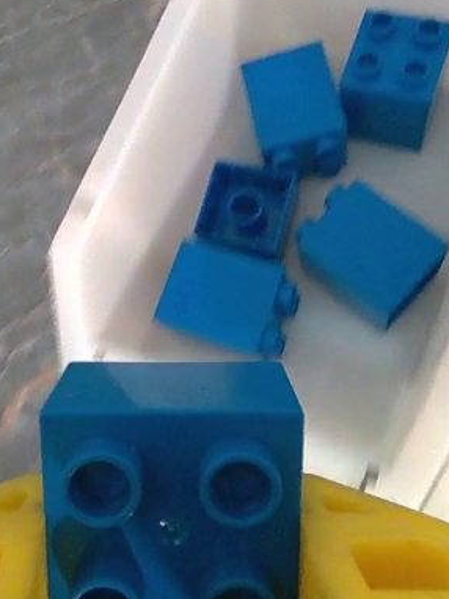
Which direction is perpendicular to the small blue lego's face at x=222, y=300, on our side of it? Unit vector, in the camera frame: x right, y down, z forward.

(-0.22, -0.17, -0.96)

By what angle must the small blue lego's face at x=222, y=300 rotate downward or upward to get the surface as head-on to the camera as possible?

turn it down by 10°

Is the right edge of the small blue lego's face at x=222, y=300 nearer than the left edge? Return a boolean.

true

